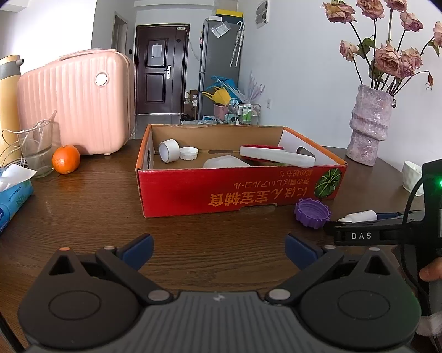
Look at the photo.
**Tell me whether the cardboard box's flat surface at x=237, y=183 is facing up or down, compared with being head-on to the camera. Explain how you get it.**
Normal (right, down, forward): (0.25, 0.52, -0.82)
Result: down

